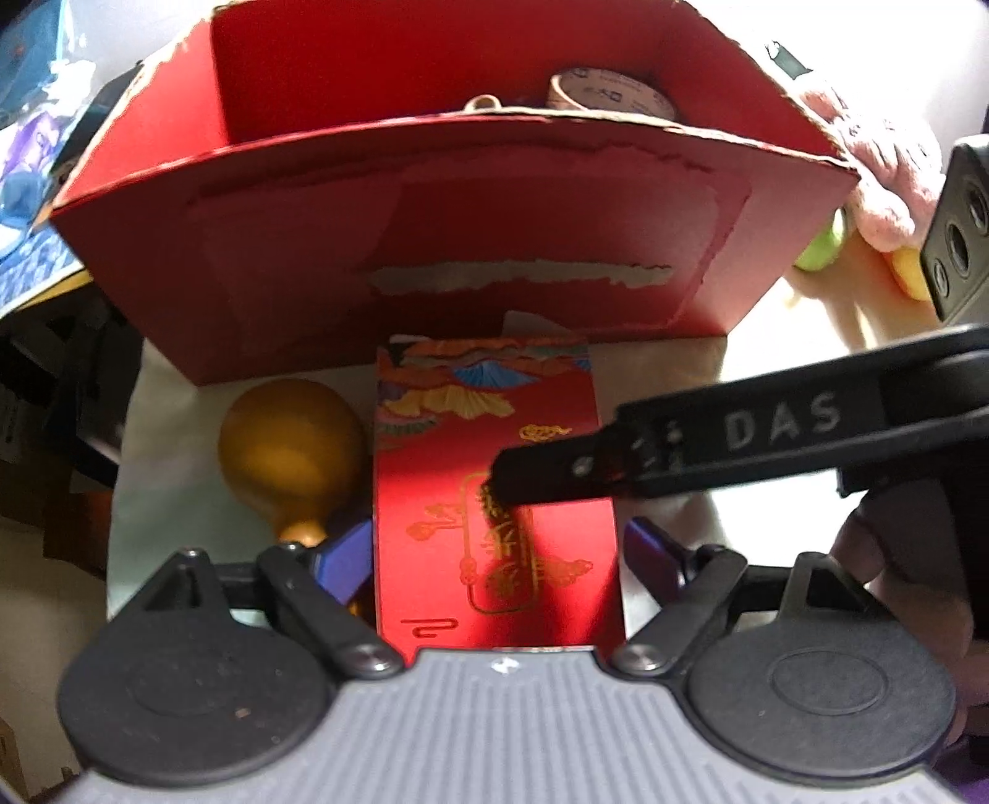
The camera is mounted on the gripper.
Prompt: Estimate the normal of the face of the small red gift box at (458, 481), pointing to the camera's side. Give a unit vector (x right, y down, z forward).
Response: (0.07, -0.37, -0.93)

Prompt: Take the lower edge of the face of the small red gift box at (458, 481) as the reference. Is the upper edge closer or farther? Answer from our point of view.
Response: Farther.

